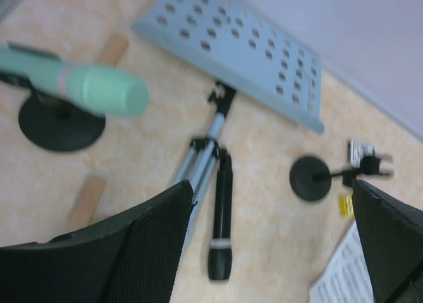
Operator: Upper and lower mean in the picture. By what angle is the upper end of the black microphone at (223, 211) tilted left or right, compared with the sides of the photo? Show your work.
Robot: Ends: upper (226, 149); lower (219, 280)
Result: 3° right
